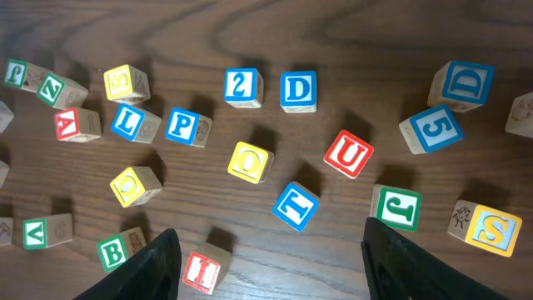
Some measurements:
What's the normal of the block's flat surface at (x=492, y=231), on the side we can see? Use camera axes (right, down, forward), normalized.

[-0.21, -0.05, -0.98]

